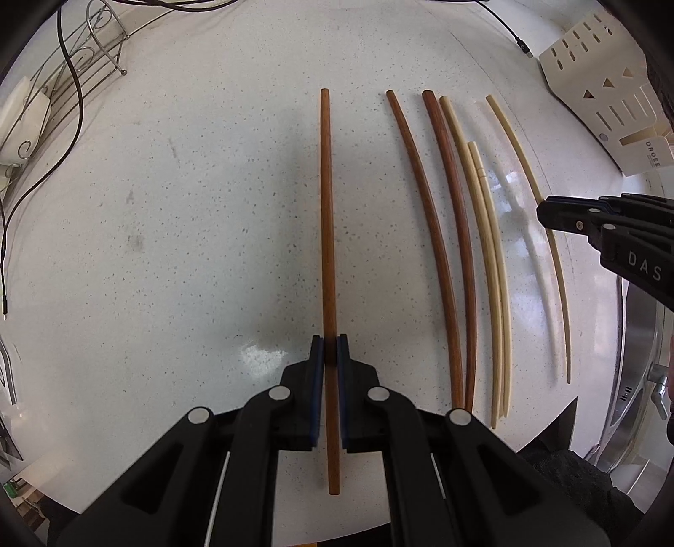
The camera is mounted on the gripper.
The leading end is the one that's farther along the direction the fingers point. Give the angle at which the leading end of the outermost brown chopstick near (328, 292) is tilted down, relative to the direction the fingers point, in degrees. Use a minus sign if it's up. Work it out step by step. Ends: upper (324, 88); lower (334, 495)
Axis, lower to upper (right, down, forward): [-0.02, -1.00, 0.05]
Fingers: [-0.02, -0.23, 0.97]
Result: -74
